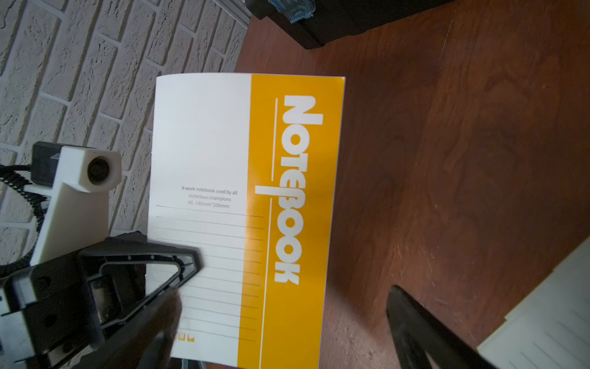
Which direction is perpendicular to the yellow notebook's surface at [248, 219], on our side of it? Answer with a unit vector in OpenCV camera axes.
x=-0.13, y=0.08, z=-0.99

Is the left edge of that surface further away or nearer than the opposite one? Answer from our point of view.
further away

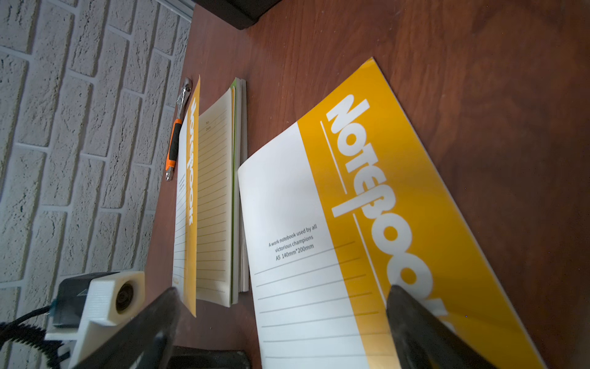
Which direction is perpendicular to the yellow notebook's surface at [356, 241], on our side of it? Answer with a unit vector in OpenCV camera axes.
x=-0.69, y=-0.15, z=-0.71

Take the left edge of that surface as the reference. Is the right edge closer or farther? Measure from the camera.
closer

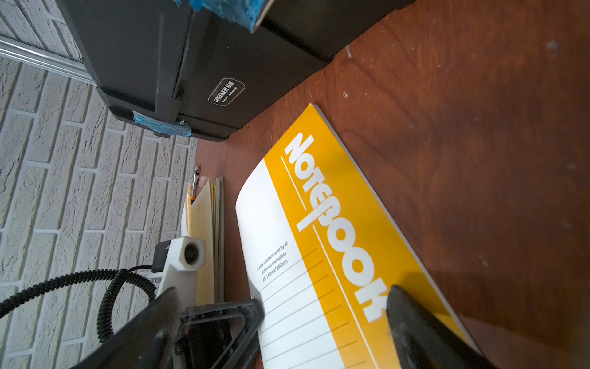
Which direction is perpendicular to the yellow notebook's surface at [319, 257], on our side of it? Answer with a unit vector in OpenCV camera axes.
x=-0.78, y=-0.15, z=-0.61

